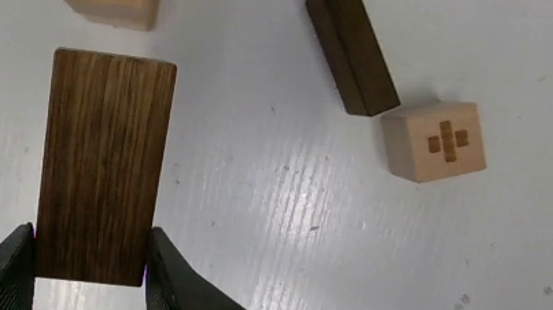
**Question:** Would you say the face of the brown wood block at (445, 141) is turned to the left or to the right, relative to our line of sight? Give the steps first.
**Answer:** Normal (right, down, forward): [0.18, 0.12, -0.98]
Result: to the right

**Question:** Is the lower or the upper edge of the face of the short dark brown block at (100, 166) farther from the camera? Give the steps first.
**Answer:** Normal (right, down, forward): [0.34, 0.18, -0.92]
Result: the lower edge

